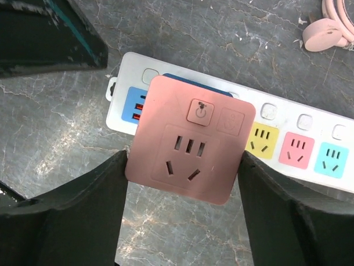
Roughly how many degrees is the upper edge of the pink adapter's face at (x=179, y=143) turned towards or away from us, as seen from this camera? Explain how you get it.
Normal (right, down, forward): (0.02, 0.09, -1.00)
Result: 8 deg towards
